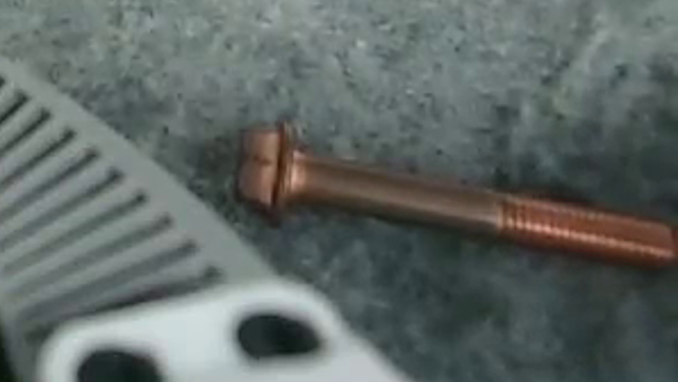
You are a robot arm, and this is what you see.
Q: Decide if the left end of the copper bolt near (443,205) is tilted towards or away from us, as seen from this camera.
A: Towards
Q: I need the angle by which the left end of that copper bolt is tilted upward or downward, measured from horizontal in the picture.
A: Up by 11°
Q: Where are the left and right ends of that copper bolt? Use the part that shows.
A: (241,166) and (677,247)
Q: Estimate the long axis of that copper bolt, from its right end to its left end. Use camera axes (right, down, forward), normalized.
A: (-0.98, -0.14, -0.12)
